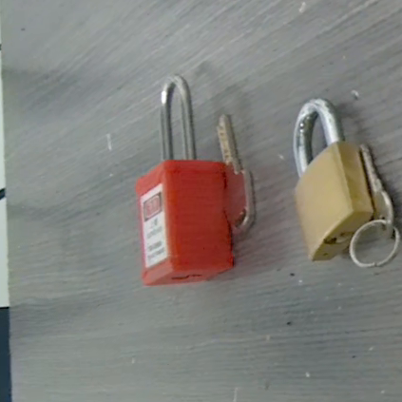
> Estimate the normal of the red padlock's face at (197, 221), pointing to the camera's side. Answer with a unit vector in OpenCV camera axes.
(0.17, -0.19, -0.97)
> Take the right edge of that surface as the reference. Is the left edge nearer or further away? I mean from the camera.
nearer
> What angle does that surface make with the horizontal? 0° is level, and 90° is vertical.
83 degrees
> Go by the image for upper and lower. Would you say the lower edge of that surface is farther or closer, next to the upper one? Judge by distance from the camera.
closer
